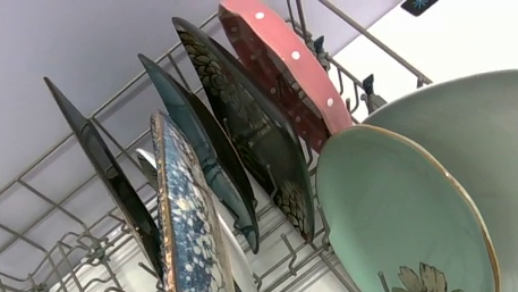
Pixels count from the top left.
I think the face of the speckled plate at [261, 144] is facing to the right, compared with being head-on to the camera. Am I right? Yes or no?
no

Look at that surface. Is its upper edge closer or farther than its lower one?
closer

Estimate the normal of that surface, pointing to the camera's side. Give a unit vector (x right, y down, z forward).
[-0.81, 0.51, -0.28]

